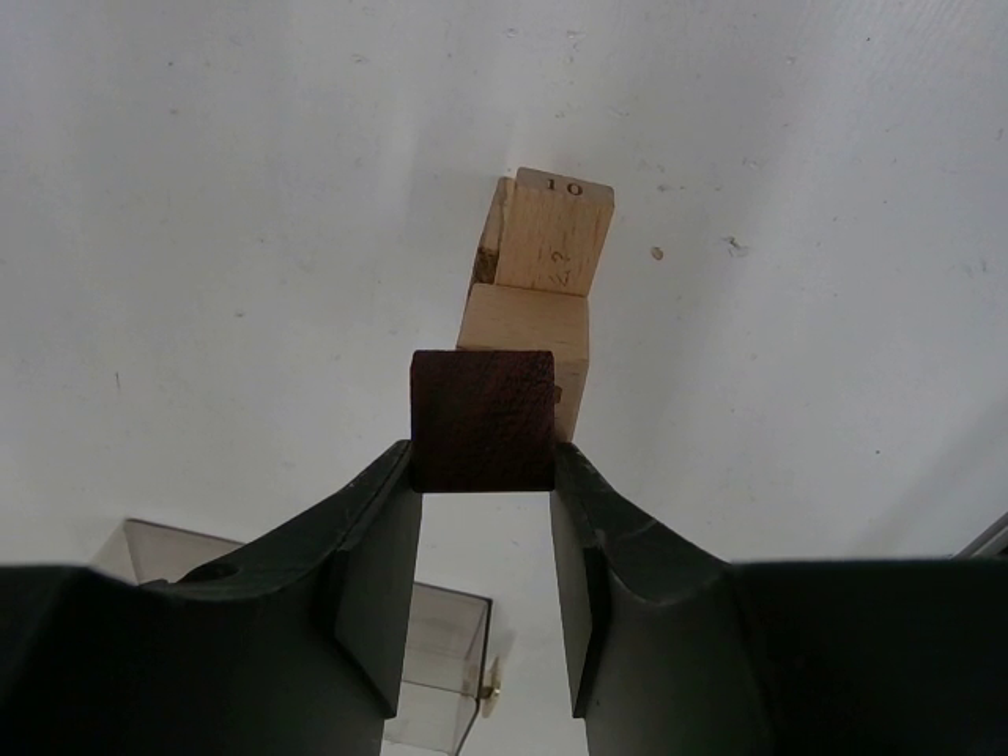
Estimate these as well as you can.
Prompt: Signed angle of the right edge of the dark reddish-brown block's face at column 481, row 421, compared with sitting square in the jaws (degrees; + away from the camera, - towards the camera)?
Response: 1

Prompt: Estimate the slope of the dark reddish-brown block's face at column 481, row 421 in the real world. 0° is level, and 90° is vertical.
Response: 34 degrees

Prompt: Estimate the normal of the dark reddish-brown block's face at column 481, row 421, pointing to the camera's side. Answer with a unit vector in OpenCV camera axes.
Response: x=0.01, y=0.07, z=-1.00

